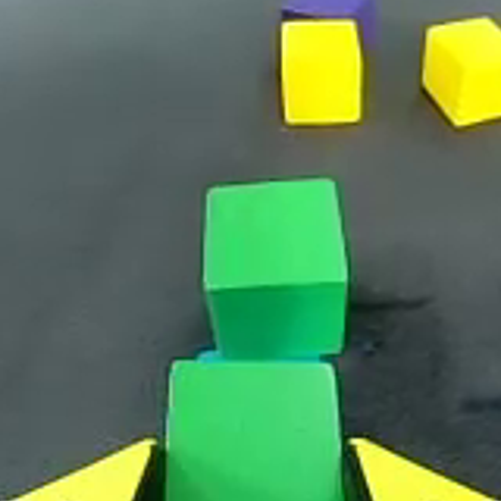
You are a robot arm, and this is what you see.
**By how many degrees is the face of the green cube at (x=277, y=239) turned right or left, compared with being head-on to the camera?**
Left by 4 degrees.

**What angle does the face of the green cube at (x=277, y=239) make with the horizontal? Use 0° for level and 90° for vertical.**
3 degrees.

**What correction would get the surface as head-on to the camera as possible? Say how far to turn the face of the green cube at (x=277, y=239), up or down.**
Turn it down by 38 degrees.

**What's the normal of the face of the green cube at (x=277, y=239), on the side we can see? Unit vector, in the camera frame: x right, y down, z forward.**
x=-0.09, y=-0.60, z=-0.80

